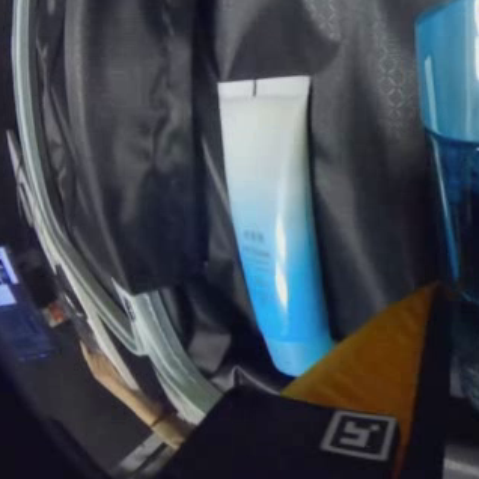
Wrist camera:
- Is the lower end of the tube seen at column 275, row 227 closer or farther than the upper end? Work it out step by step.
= Ends: lower column 309, row 374; upper column 263, row 76
Axis, upper to lower (right, down, forward): (0.11, 0.95, 0.28)
Result: Farther
